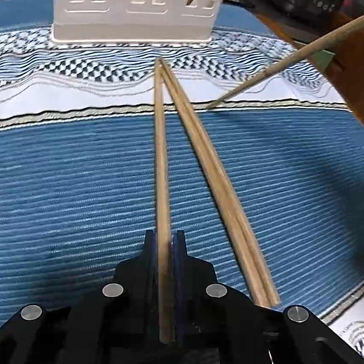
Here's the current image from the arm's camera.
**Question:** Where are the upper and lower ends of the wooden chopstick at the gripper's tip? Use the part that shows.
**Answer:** <158, 64> and <168, 343>

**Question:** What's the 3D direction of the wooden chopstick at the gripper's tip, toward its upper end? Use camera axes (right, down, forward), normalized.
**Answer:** x=-0.07, y=-0.80, z=0.60

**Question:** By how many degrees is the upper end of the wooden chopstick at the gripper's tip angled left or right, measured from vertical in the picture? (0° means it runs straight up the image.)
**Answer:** Left by 2 degrees

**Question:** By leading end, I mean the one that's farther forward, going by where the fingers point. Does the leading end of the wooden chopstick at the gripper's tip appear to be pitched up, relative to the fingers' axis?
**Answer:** Yes

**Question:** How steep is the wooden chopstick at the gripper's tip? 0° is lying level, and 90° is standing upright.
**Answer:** 5 degrees

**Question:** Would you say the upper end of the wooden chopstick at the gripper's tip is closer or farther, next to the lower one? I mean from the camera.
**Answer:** Farther

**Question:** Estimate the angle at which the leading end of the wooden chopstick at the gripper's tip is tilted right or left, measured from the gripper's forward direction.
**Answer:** Left by 2 degrees

